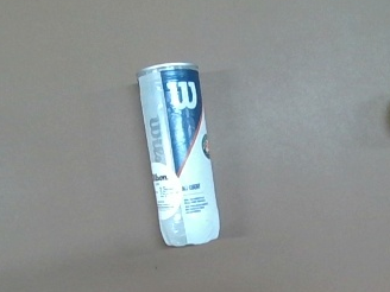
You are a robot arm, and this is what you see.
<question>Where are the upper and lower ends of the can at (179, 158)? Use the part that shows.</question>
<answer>(168, 63) and (190, 245)</answer>
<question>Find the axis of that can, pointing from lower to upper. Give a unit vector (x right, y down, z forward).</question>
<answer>(-0.10, -0.99, 0.04)</answer>
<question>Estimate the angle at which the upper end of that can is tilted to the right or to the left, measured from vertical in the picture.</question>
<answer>7 deg to the left.</answer>
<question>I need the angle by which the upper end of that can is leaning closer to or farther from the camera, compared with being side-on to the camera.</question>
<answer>1 deg farther from the camera.</answer>
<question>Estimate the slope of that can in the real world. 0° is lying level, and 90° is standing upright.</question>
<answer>0 deg.</answer>
